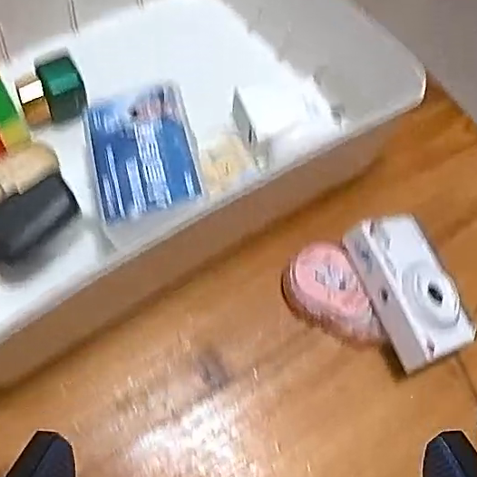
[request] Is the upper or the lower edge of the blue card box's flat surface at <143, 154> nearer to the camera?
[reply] Lower
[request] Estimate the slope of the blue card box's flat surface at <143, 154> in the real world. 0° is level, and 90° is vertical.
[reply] 10°
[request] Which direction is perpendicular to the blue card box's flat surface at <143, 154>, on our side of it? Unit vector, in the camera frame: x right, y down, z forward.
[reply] [-0.05, -0.42, -0.91]
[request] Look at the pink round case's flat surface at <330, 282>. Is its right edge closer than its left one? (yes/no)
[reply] No
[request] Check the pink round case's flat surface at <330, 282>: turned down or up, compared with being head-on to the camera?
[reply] Up
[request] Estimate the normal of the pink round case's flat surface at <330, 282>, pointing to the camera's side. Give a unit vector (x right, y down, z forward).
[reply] [0.13, -0.47, -0.87]
